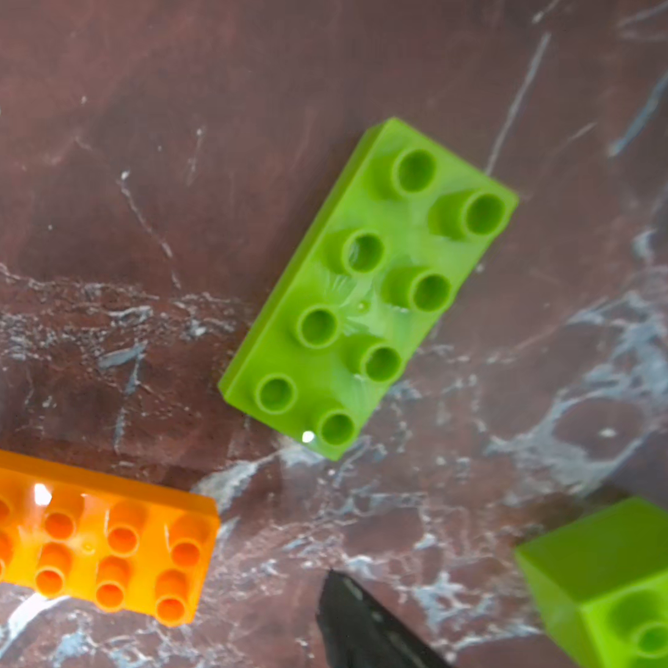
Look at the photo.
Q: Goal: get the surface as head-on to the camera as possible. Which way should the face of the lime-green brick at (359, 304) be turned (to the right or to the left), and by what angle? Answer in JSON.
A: {"turn": "left", "degrees": 26}
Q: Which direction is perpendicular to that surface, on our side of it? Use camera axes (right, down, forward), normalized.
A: (0.38, 0.19, -0.90)
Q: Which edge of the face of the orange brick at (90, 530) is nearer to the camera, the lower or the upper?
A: Upper
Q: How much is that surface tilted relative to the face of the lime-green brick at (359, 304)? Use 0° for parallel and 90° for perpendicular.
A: 4 degrees
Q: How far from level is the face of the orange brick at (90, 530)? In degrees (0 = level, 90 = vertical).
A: 5 degrees
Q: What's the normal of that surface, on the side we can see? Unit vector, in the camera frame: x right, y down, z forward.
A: (0.42, 0.13, -0.90)
